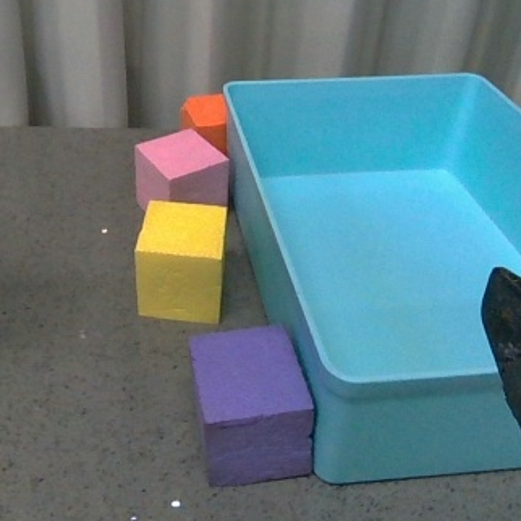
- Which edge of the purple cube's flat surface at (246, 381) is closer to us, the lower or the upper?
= The lower edge.
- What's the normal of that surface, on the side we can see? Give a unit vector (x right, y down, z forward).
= [0.05, -0.73, -0.68]
